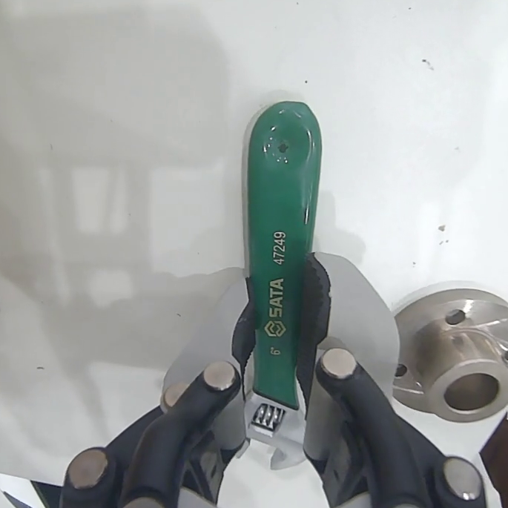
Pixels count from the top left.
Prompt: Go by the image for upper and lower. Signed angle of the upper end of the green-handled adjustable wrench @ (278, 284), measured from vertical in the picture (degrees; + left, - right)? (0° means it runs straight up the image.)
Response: -2

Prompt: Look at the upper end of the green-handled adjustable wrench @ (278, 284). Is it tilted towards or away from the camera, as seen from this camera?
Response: towards

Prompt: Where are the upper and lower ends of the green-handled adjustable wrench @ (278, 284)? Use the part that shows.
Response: (285, 101) and (270, 466)

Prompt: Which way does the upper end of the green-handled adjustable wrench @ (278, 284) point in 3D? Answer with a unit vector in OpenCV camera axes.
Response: [0.01, -0.94, -0.35]

